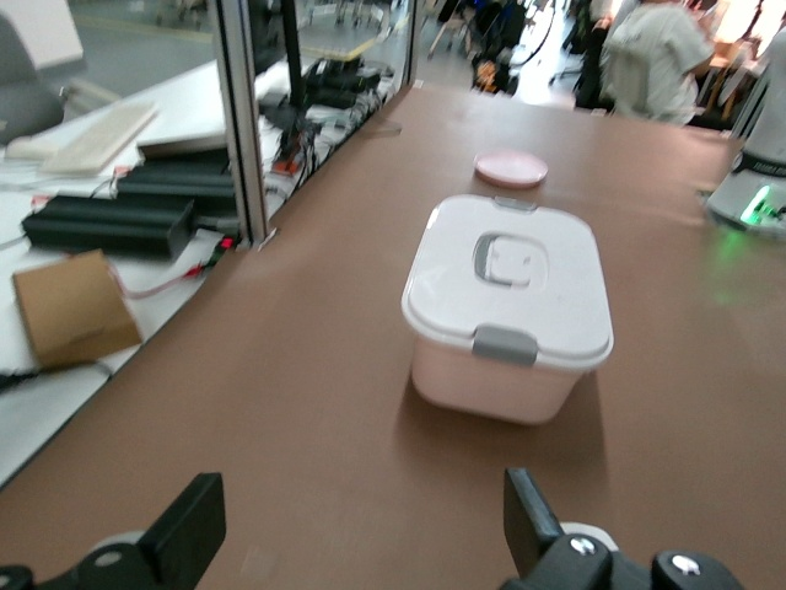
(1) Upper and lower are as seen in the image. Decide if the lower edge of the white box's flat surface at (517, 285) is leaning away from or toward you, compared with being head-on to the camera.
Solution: Toward
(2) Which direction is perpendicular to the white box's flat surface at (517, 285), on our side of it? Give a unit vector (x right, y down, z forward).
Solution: x=0.06, y=-0.78, z=-0.62
